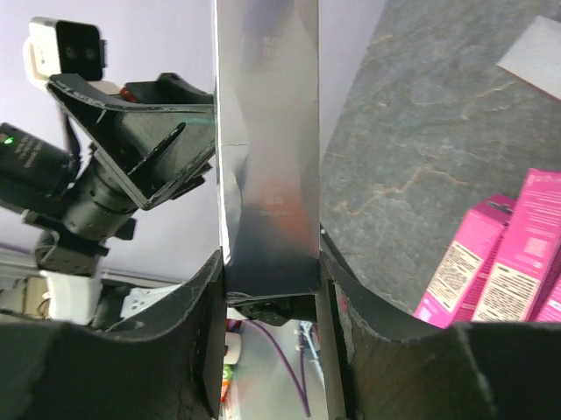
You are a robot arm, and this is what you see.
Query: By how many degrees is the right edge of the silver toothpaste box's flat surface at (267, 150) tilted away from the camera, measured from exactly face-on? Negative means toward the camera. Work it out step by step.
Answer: Normal (right, down, forward): x=0.19, y=0.11, z=-0.98
Result: 9
